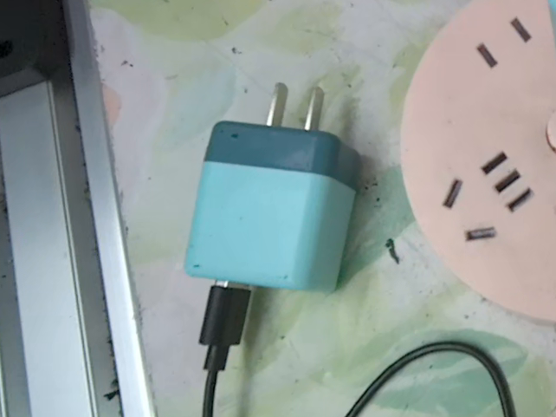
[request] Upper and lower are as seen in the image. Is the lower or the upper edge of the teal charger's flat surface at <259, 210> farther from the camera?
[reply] upper
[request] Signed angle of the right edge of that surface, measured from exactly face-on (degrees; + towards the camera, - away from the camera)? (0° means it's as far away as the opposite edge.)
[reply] 28
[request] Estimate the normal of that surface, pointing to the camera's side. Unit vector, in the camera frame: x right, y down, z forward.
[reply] [-0.44, -0.15, -0.88]
